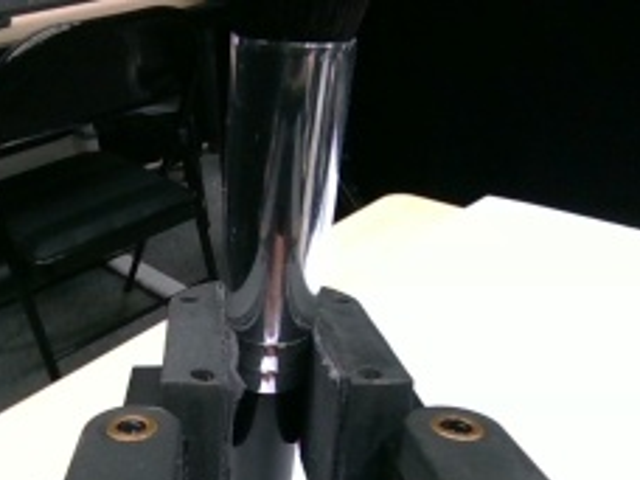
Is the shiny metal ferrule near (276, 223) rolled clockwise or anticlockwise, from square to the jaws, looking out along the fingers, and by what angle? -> 3° clockwise.
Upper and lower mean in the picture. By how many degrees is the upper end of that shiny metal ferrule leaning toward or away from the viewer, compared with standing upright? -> 4° away.
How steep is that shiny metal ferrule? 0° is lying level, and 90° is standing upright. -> 83°.
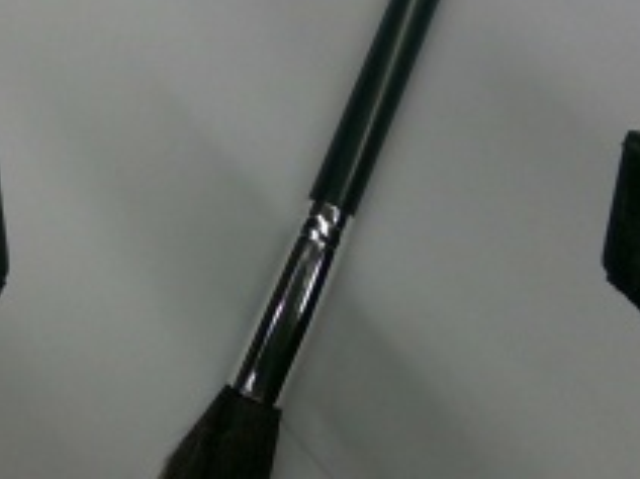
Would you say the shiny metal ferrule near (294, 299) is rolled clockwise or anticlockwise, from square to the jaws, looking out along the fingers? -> Clockwise.
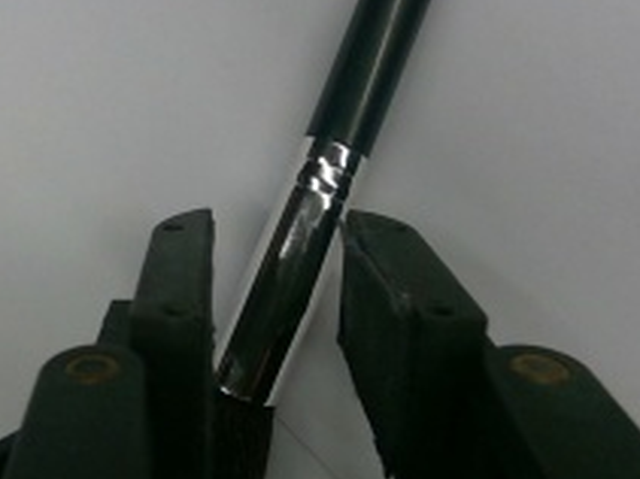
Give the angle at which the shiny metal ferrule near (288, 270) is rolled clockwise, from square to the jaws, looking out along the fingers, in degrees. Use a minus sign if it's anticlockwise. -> 22
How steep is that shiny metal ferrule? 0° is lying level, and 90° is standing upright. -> 2°.
